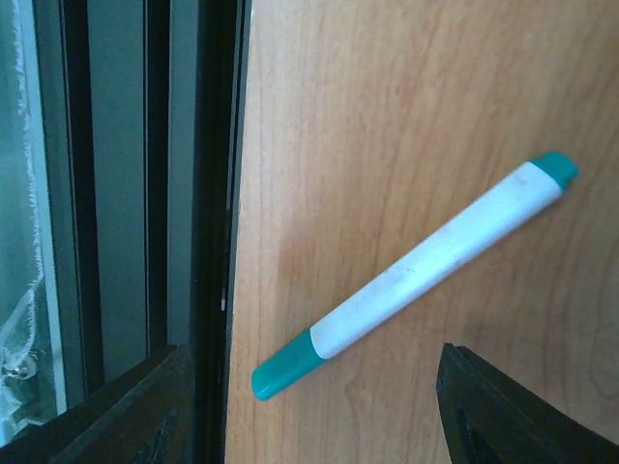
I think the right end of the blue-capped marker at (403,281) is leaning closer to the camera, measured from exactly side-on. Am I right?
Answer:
yep
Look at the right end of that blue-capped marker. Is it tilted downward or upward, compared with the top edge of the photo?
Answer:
up
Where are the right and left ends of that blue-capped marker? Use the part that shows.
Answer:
(568,158) and (253,391)
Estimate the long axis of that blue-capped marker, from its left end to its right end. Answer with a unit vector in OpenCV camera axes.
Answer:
(0.73, -0.63, -0.29)
